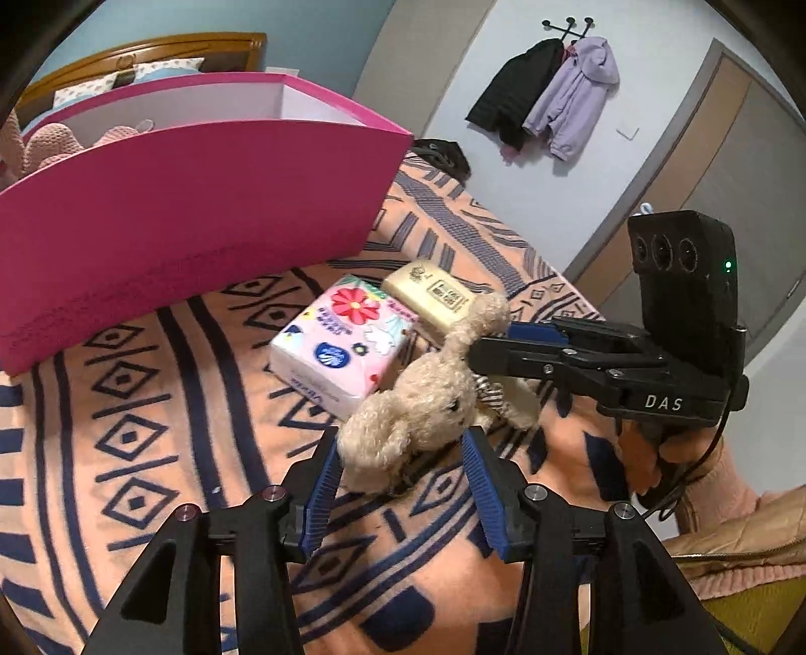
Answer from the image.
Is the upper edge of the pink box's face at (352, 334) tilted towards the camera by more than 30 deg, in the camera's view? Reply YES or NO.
NO
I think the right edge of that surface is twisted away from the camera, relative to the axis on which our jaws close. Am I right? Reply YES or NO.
YES
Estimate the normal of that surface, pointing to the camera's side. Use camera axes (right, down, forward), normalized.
x=0.39, y=-0.63, z=-0.67
